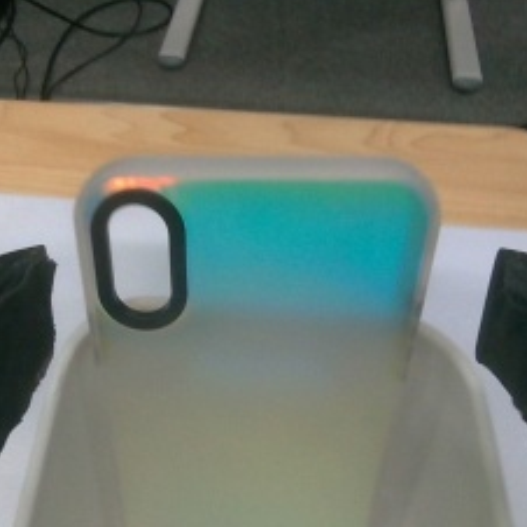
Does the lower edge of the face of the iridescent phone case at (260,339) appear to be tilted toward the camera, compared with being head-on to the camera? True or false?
False
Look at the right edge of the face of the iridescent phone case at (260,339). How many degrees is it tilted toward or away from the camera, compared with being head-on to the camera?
Away by 5°
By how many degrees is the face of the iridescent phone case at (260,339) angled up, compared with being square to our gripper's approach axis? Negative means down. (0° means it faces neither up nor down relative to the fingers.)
-11
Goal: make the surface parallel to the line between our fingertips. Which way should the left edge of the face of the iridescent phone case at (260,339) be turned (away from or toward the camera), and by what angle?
Turn it toward the camera by 1°
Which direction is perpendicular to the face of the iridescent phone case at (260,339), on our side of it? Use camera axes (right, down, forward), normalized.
(0.07, 0.51, -0.86)
